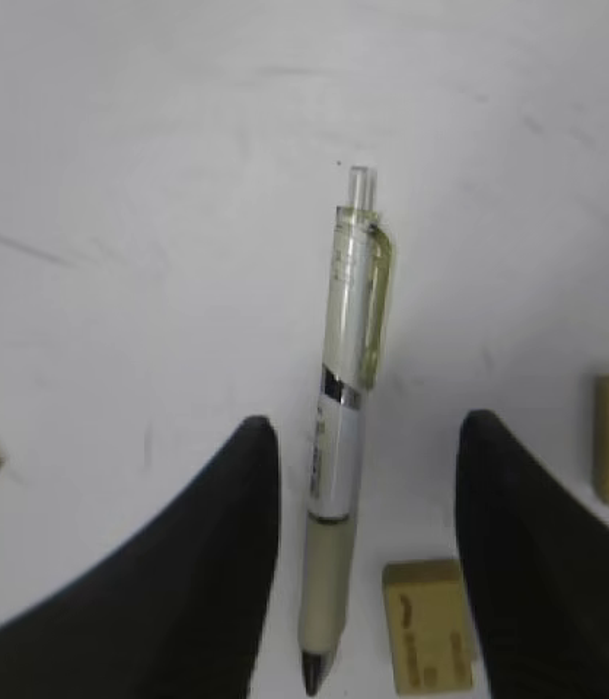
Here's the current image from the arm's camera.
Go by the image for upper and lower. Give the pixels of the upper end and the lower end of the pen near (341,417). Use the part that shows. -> (367,168) and (311,695)
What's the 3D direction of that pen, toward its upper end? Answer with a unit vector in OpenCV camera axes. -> (0.10, -0.99, -0.13)
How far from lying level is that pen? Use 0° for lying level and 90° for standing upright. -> 0°.
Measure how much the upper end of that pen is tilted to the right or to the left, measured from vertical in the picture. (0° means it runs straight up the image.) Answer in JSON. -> {"direction": "right", "degrees": 6}
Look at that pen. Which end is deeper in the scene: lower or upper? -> The lower end.
